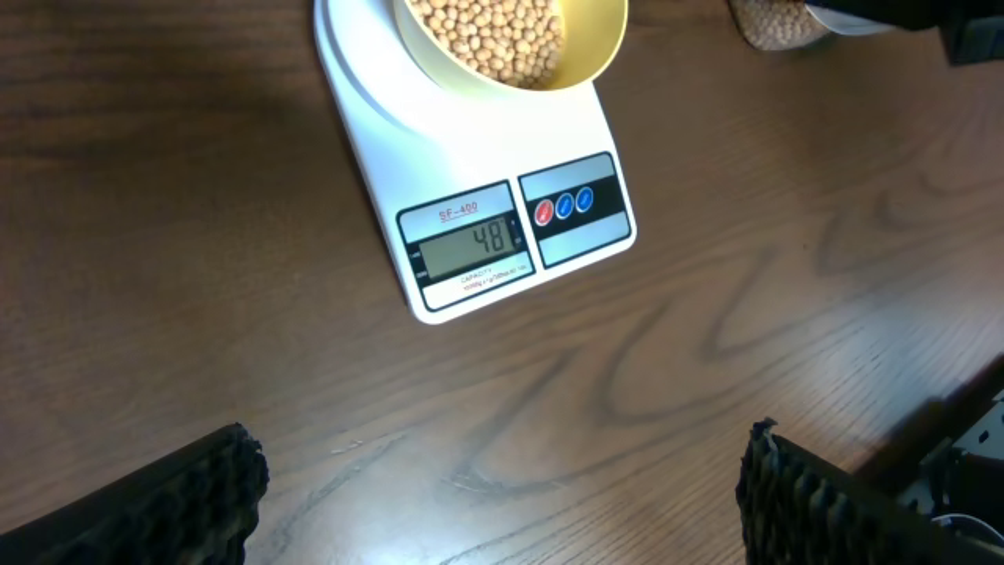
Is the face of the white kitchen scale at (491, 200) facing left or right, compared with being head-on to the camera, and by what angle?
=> 23° right
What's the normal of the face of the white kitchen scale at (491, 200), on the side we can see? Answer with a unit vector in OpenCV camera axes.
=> (0.40, -0.01, -0.91)
